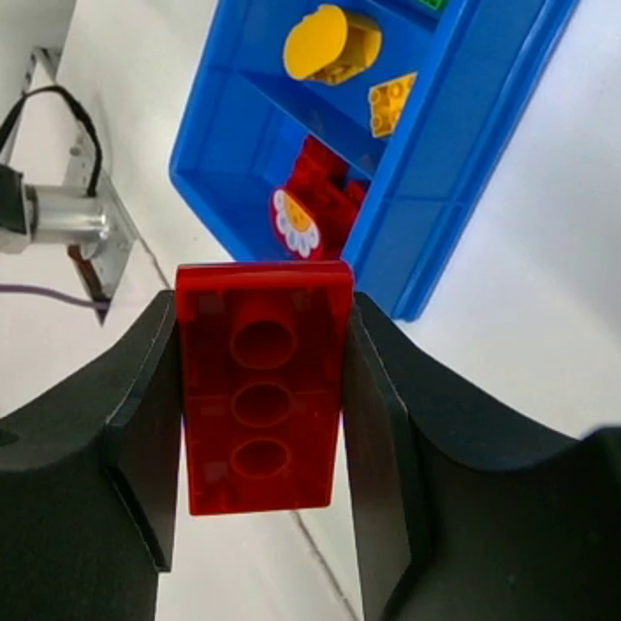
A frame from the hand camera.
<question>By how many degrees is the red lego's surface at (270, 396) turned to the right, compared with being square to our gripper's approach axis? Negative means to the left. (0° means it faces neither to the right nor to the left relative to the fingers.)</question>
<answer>8</answer>
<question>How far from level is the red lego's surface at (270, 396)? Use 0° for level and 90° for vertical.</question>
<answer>64°.</answer>
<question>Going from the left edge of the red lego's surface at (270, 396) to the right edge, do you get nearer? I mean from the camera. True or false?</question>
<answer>False.</answer>
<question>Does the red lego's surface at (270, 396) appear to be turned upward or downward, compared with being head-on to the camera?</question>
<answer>Down.</answer>
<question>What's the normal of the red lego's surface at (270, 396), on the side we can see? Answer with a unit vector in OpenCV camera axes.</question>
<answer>(0.17, 0.55, -0.82)</answer>
